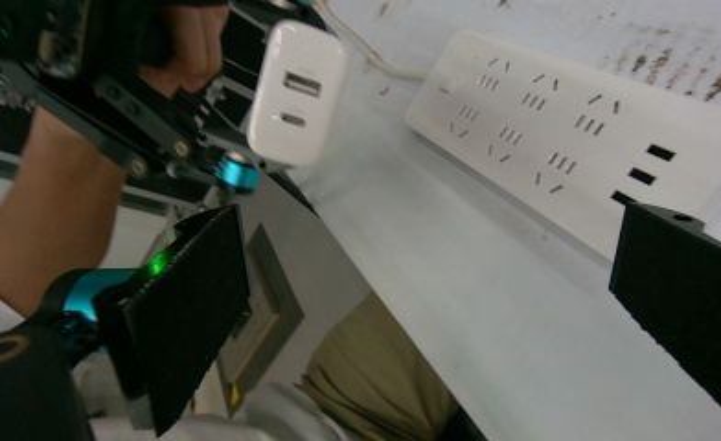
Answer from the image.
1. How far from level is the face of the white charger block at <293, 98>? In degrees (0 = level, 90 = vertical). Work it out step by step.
Normal (right, down, forward): x=0.10, y=0.33, z=-0.94
Up: x=-0.72, y=-0.25, z=-0.65
Result: 63°
